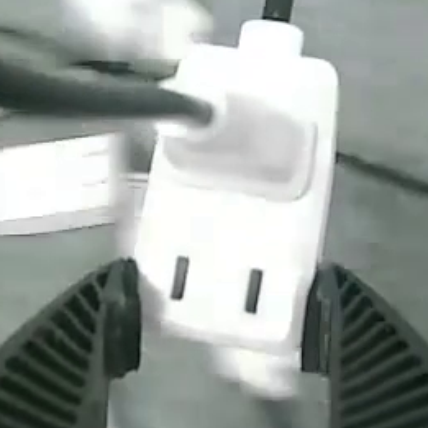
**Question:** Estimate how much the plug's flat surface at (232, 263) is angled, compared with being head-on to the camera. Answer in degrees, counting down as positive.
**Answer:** -6

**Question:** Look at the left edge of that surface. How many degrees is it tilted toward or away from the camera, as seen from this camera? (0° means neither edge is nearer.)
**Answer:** 5° away from the camera

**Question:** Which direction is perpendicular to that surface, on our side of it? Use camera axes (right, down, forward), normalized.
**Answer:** (-0.12, -0.17, -0.98)

